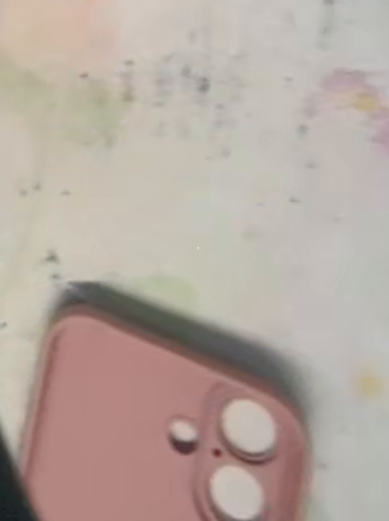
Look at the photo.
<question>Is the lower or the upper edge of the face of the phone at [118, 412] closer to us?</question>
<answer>upper</answer>
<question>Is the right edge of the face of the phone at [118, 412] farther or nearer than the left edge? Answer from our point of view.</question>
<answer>nearer</answer>
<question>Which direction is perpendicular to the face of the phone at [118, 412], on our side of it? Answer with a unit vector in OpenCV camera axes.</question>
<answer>(-0.07, 0.24, -0.97)</answer>
